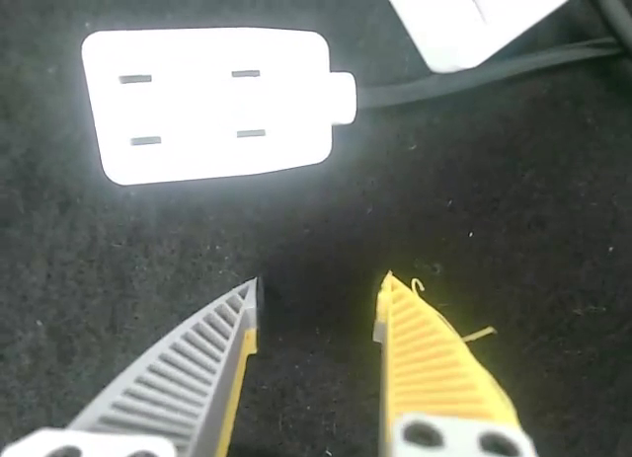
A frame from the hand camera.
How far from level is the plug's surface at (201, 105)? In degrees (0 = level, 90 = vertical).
7 degrees.

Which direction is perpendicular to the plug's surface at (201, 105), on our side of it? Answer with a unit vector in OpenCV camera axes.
(0.21, 0.28, -0.94)

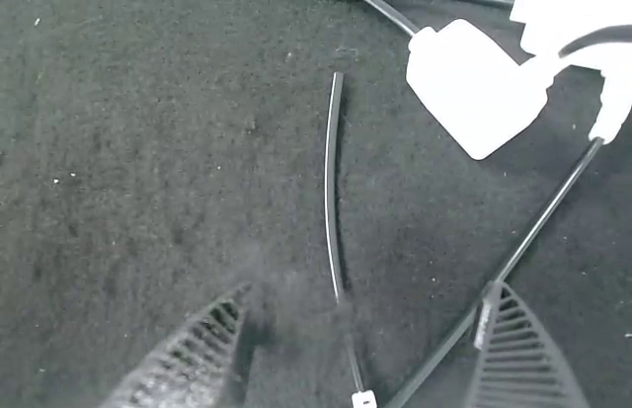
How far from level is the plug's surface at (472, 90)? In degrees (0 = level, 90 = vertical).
20 degrees.

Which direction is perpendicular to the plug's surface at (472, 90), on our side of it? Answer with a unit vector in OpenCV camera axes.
(-0.32, 0.02, -0.95)

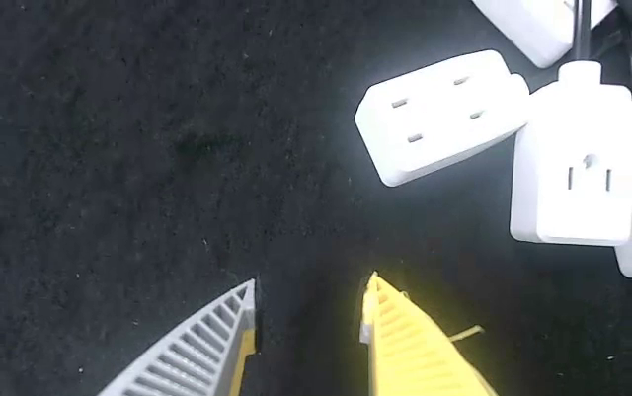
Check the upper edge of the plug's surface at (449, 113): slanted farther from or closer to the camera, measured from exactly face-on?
Farther from the camera.

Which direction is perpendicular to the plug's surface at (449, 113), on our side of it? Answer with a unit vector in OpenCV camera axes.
(0.08, -0.21, -0.97)

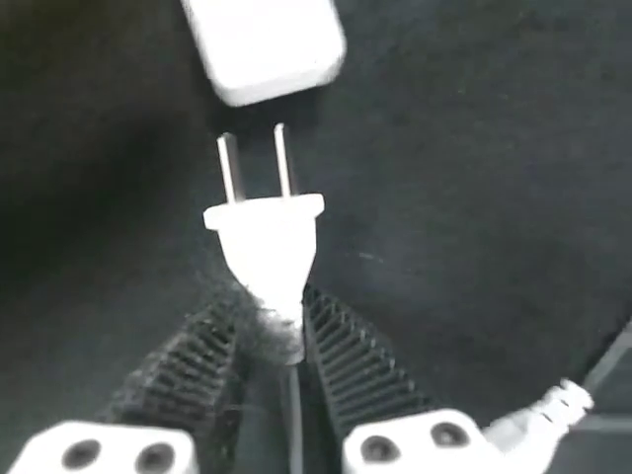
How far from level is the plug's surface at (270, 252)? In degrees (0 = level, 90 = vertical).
10 degrees.

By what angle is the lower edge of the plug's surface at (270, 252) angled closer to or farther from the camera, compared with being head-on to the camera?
18 degrees farther from the camera.

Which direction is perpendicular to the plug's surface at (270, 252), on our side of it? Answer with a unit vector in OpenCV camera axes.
(0.05, 0.28, -0.96)

